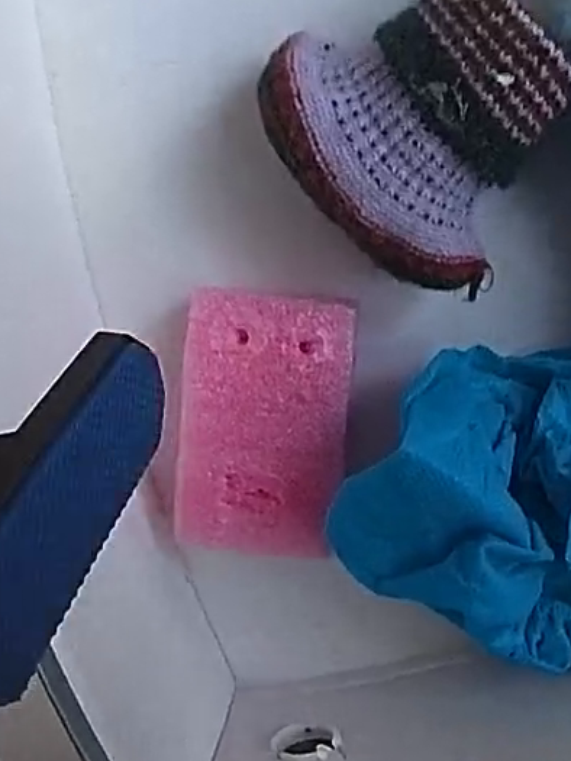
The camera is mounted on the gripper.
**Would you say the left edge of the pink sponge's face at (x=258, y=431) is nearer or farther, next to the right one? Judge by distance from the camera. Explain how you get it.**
Normal (right, down, forward): (-0.13, 0.14, -0.98)
Result: Farther.

